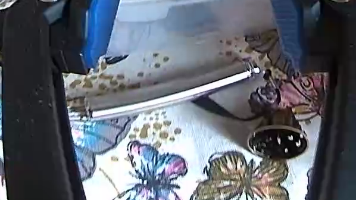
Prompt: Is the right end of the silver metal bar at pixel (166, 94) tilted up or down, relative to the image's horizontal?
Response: up

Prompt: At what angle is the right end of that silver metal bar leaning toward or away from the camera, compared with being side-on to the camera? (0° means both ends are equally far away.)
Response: away by 8 deg

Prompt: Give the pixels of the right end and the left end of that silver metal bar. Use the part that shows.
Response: (259, 66) and (71, 111)

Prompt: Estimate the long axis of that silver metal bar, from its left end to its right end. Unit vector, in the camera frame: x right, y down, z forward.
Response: x=0.95, y=-0.28, z=0.16

